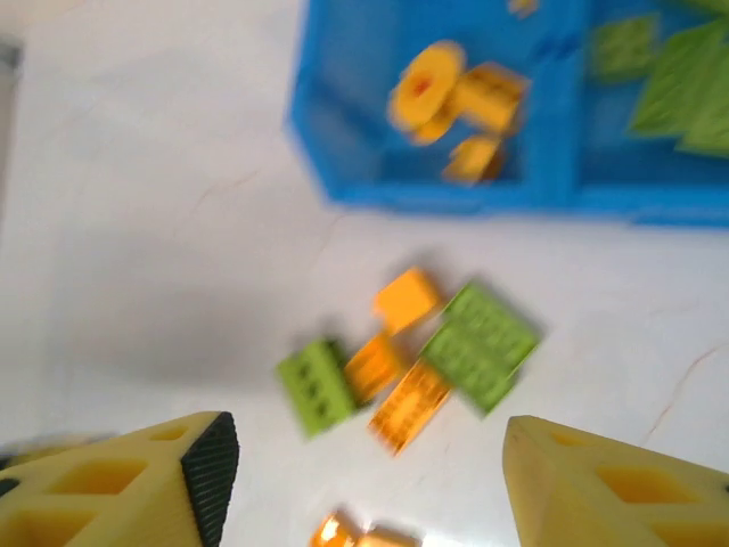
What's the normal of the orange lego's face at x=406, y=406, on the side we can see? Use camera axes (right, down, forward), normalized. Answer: x=-0.42, y=-0.08, z=-0.91
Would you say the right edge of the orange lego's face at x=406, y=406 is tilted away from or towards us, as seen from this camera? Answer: towards
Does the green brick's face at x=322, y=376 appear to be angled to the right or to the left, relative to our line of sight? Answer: left
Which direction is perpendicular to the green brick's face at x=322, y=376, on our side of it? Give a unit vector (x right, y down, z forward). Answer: x=-0.45, y=-0.12, z=-0.88
